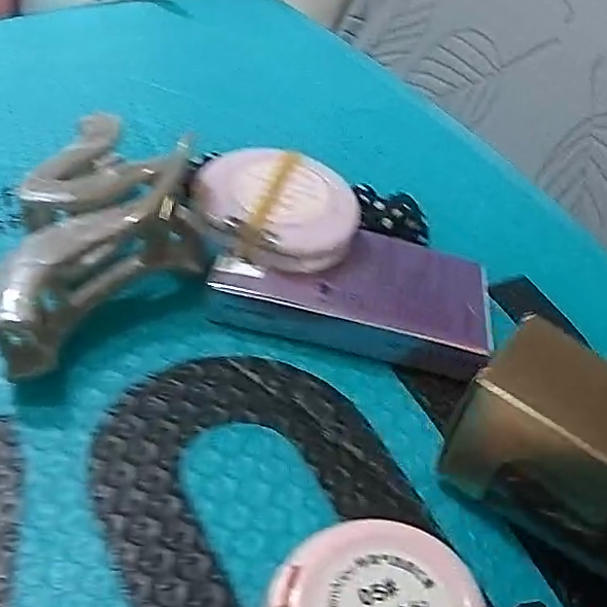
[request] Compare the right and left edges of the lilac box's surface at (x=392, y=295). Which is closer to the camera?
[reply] The left edge.
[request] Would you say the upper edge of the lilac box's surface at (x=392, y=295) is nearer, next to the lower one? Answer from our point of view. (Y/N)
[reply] N
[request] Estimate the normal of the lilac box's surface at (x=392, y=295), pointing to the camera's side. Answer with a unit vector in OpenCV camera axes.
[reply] (0.17, -0.72, -0.67)
